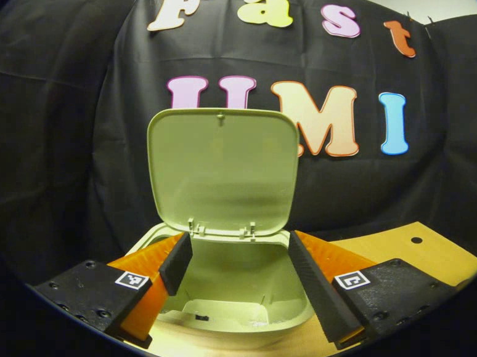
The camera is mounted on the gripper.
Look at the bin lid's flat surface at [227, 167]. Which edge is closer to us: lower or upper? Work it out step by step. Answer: Normal (right, down, forward): [-0.02, 0.40, -0.92]
Result: Upper
